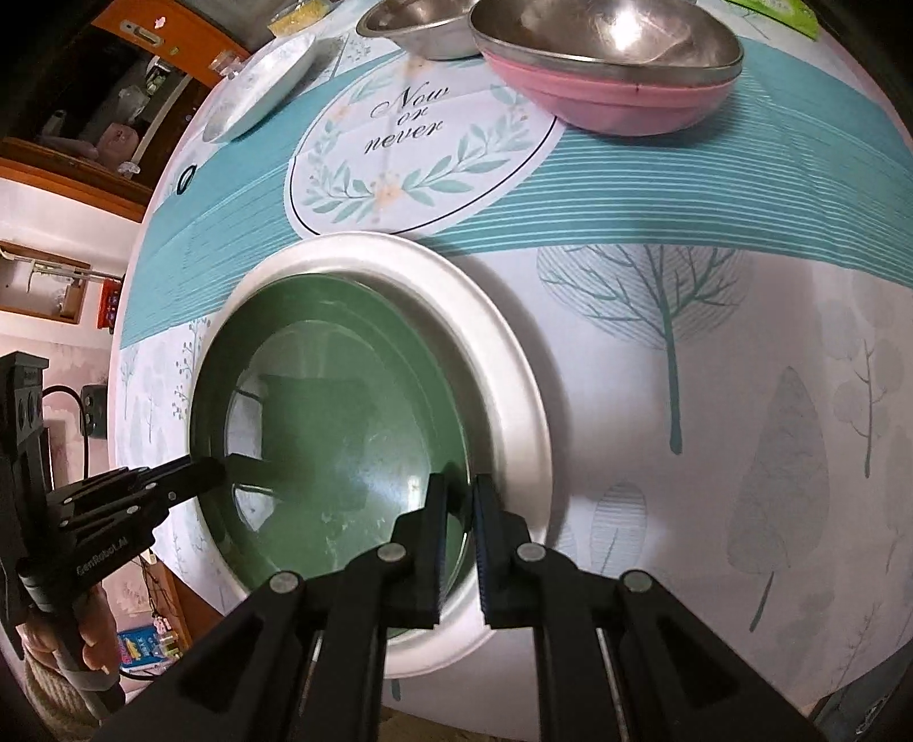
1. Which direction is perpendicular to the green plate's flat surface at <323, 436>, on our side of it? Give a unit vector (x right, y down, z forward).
(-0.32, -0.10, -0.94)
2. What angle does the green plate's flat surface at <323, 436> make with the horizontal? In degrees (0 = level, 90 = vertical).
2°.
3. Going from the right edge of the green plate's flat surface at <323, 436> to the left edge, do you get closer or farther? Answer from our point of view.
Farther.
